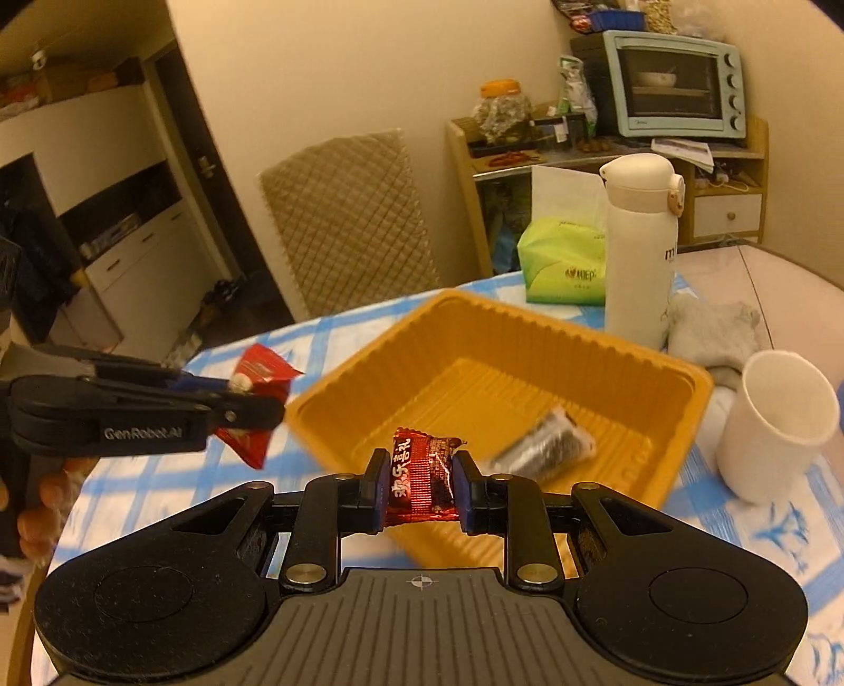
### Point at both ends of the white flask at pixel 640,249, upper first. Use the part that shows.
641,152 and 631,345

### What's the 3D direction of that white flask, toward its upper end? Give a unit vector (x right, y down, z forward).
(-0.22, -0.78, -0.59)

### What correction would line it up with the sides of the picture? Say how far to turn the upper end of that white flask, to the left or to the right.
turn it to the left by 3°

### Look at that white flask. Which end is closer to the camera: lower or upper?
the upper end

